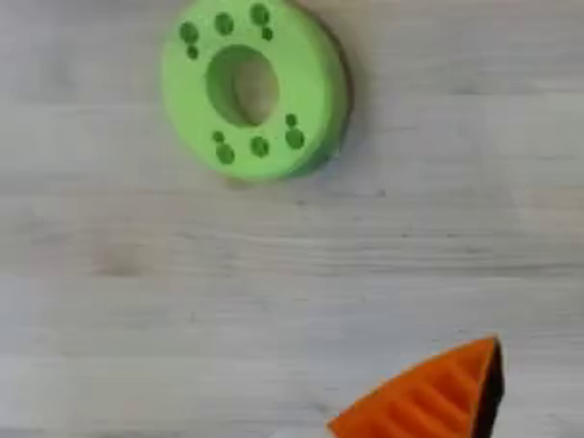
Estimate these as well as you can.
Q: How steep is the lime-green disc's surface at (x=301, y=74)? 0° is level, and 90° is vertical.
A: 1 deg
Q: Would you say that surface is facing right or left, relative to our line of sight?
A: left
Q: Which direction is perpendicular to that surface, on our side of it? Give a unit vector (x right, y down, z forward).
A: [-0.53, 0.08, -0.85]
